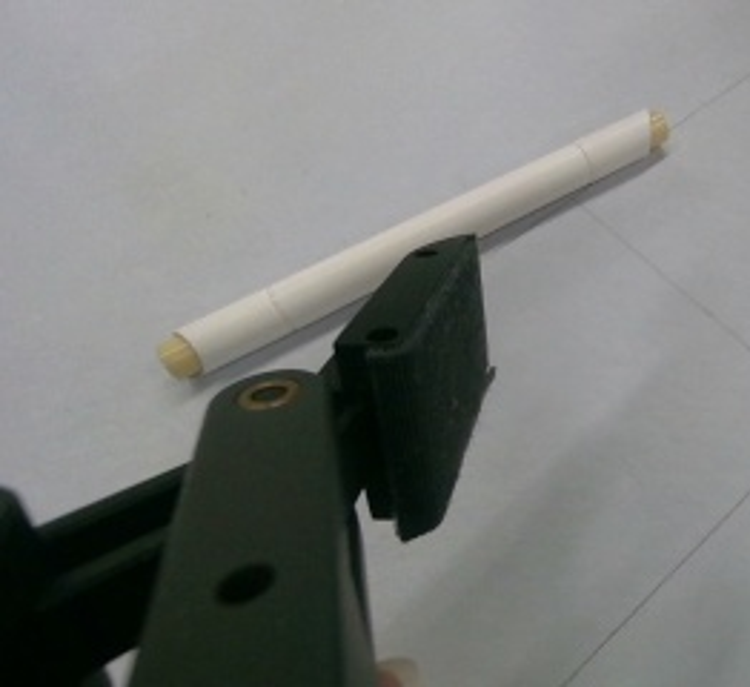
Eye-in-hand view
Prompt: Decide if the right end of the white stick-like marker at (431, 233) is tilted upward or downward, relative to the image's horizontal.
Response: Upward

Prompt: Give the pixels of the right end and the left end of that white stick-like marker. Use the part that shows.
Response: (665, 120) and (165, 363)

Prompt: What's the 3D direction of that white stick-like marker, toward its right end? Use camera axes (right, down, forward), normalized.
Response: [0.87, -0.48, -0.07]

